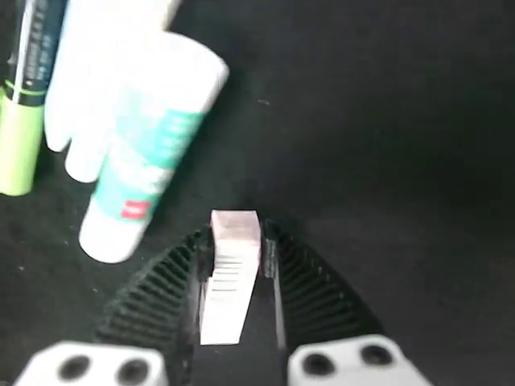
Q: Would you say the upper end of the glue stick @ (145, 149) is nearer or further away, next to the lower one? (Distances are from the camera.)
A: nearer
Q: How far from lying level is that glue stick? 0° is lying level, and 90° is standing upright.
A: 2°
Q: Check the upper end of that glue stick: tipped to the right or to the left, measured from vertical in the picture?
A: to the right
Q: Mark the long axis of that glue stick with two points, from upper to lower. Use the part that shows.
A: (190, 38) and (98, 260)
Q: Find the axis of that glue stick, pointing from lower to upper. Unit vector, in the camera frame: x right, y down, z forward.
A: x=0.48, y=-0.71, z=-0.51
